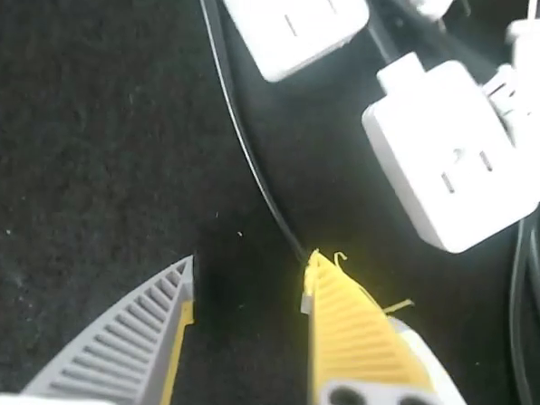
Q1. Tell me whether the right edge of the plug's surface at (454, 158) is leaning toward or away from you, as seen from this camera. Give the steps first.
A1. Normal (right, down, forward): [0.08, 0.09, -0.99]
Result: away from me

